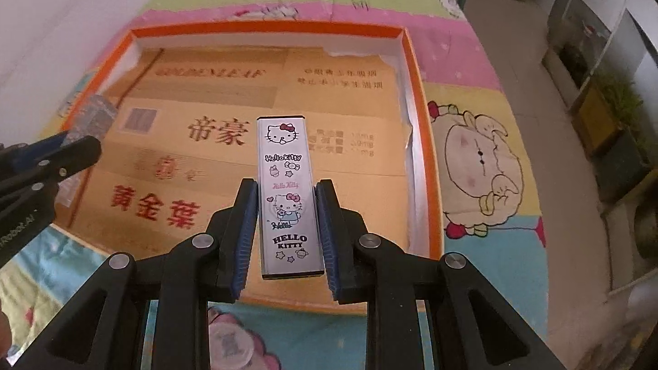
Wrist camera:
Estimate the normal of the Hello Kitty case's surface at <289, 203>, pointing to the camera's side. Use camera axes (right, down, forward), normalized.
x=0.05, y=-0.34, z=-0.94
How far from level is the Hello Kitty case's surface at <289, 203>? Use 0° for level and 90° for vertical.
6°
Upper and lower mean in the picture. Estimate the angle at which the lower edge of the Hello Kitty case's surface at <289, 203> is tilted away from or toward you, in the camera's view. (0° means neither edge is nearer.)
toward by 16°
